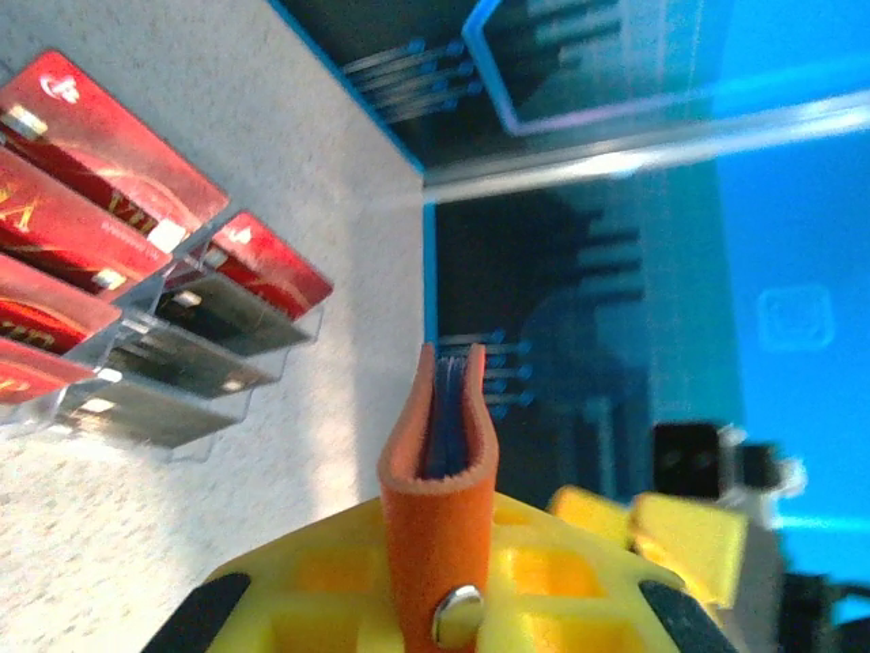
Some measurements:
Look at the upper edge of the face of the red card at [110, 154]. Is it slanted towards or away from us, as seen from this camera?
Towards us.

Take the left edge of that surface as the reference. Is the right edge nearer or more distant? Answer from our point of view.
More distant.

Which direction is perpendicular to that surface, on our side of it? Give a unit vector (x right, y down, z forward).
x=0.51, y=0.70, z=-0.50

